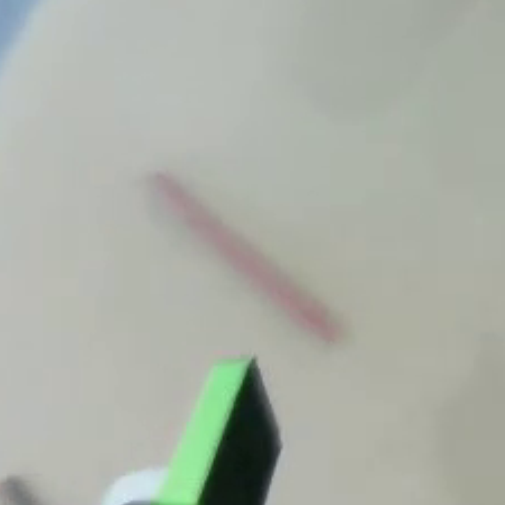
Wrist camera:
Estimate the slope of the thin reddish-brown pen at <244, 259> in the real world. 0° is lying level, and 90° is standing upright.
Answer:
0 degrees
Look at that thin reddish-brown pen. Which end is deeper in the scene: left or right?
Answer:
Left
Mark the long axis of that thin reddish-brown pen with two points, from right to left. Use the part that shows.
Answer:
<340, 339> and <152, 175>
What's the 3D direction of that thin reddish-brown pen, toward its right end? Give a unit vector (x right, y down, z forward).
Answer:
[0.66, 0.56, -0.50]
